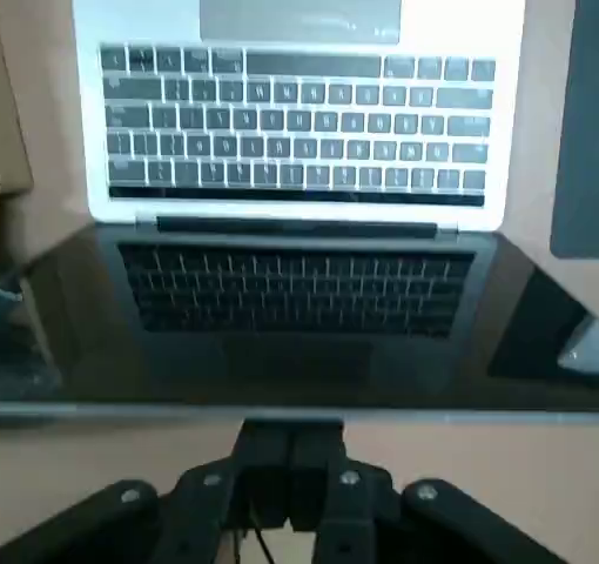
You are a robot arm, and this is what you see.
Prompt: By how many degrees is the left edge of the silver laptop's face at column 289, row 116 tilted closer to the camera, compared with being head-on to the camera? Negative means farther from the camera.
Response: -3

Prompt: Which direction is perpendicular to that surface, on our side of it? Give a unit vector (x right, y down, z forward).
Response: x=-0.04, y=0.19, z=-0.98

